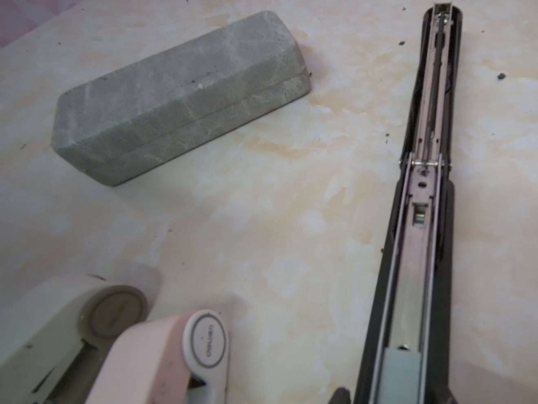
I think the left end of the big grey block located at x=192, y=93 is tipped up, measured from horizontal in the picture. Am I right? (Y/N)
N

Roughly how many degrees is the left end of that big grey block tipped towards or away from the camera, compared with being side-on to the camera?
Away by 10 degrees

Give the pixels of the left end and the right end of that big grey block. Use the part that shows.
x=58, y=154 and x=297, y=44

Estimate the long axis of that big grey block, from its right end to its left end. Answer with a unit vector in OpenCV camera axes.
(-0.86, 0.49, 0.14)

